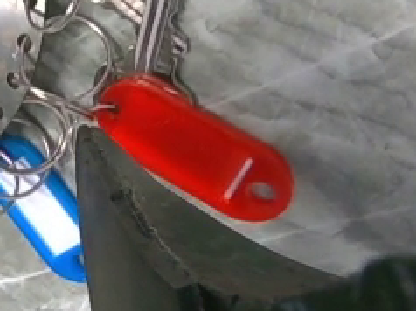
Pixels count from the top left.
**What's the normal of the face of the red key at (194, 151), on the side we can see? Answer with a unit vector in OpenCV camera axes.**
[-0.29, 0.42, -0.86]

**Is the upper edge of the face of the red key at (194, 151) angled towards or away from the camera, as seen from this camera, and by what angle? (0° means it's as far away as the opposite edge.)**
26° towards

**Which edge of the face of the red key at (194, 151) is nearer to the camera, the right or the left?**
right

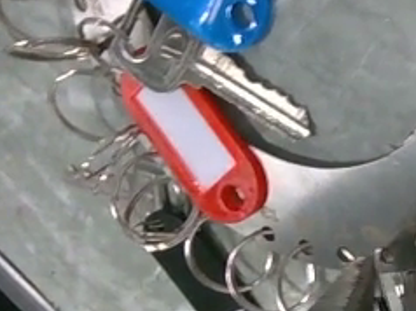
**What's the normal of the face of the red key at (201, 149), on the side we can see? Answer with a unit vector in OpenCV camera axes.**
[-0.61, 0.26, -0.75]

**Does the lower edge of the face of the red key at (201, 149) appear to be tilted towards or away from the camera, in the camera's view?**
away

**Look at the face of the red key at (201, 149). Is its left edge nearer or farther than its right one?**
farther

